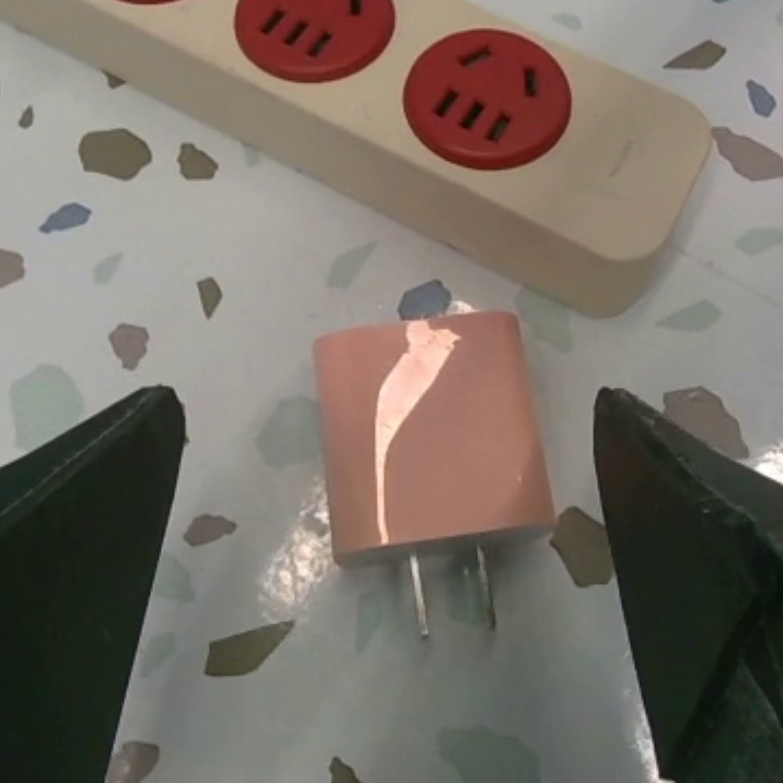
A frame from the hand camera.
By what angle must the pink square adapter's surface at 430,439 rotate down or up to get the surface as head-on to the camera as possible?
turn it down by 13°

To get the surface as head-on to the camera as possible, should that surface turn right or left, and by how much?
0°

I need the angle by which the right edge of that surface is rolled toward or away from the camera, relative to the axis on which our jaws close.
toward by 1°

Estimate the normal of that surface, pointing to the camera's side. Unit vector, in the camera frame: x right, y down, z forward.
(-0.05, -0.29, -0.96)

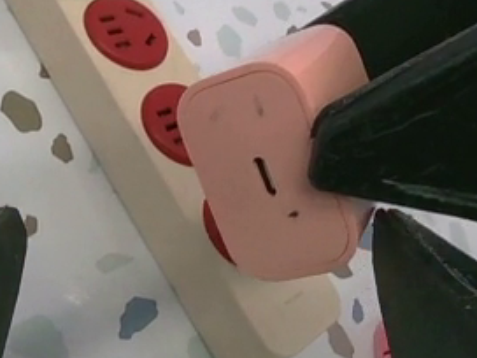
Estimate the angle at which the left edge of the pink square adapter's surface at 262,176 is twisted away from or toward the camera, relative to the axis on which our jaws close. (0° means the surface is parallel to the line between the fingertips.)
away by 22°

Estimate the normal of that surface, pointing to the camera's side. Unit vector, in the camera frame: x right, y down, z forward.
(-0.35, 0.39, -0.85)

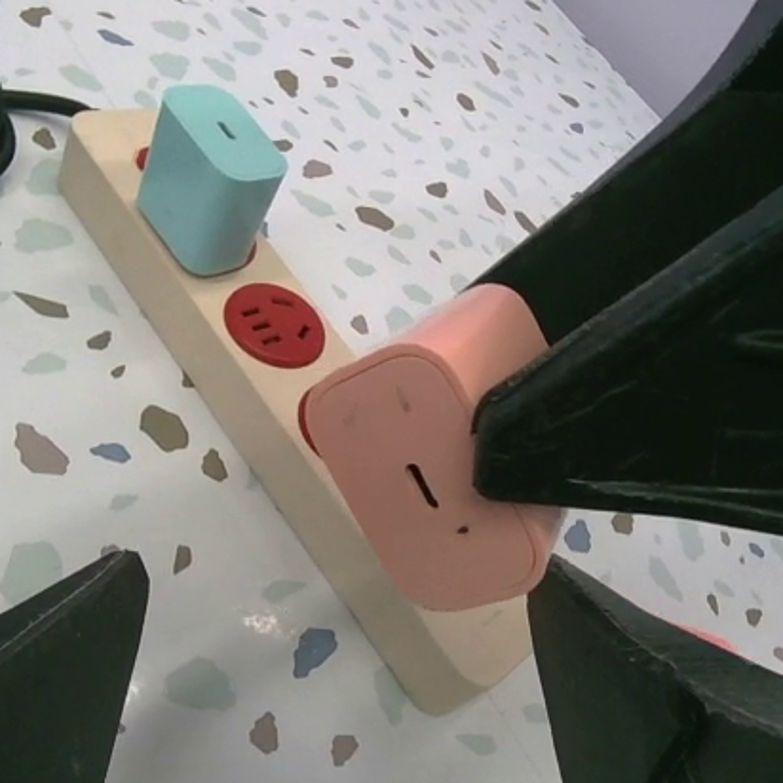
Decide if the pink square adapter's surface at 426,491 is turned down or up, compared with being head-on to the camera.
down

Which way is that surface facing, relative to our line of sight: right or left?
left

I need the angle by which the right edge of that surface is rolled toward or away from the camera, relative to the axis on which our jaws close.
toward by 23°

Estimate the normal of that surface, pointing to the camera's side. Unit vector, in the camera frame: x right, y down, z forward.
(-0.36, 0.35, -0.87)

